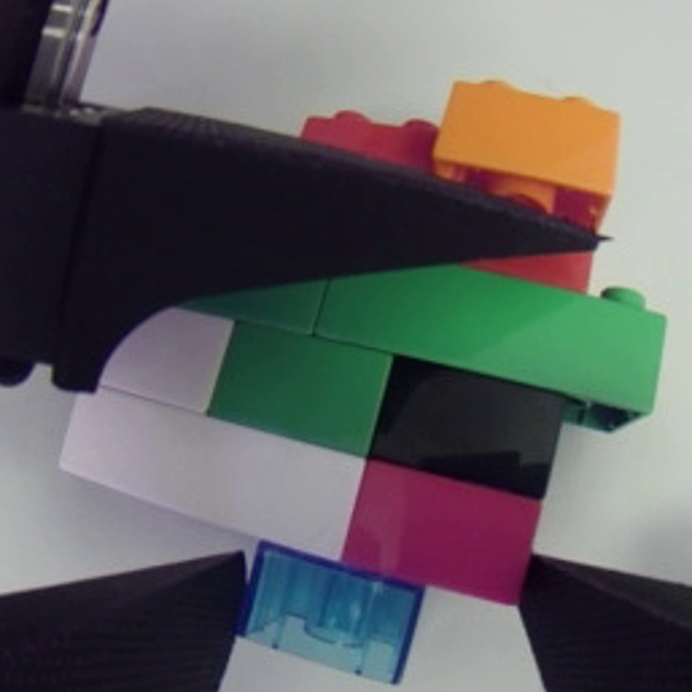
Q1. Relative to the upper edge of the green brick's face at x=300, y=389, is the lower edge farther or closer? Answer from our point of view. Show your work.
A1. Normal (right, down, forward): (-0.13, -0.24, -0.96)
Result: closer

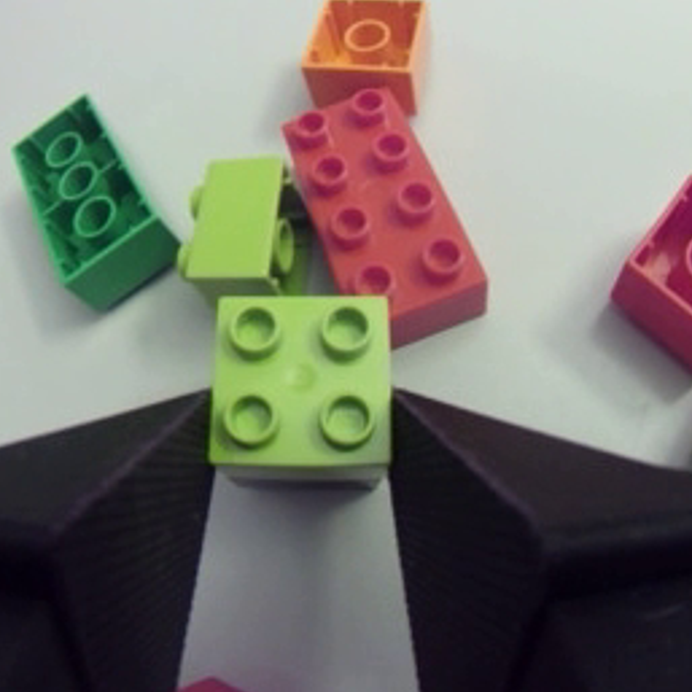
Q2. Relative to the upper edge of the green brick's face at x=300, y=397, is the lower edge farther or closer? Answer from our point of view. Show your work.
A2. Normal (right, down, forward): (0.03, -0.29, -0.96)
Result: closer

